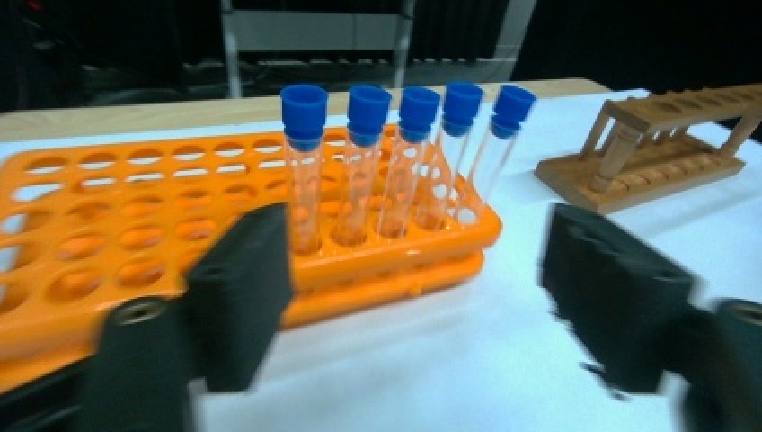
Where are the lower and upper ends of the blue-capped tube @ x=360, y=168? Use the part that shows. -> x=347, y=246 and x=373, y=86
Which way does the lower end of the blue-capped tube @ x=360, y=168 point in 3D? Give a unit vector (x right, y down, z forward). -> (-0.16, 0.69, 0.71)
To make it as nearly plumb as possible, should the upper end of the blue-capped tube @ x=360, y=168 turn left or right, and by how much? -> Turn it 2 degrees left
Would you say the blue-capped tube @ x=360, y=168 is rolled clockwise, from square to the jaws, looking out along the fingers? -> Yes
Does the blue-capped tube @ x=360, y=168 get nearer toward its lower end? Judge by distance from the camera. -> No
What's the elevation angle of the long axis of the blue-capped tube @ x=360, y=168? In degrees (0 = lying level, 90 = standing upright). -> 84 degrees
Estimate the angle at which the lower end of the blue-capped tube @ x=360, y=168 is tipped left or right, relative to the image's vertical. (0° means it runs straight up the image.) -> 9 degrees left
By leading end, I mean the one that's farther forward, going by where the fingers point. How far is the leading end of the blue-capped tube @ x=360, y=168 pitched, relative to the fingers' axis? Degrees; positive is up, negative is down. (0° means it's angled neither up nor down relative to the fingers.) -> -62
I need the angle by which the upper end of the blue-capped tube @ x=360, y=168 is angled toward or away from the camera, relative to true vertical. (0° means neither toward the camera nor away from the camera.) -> 6 degrees toward the camera
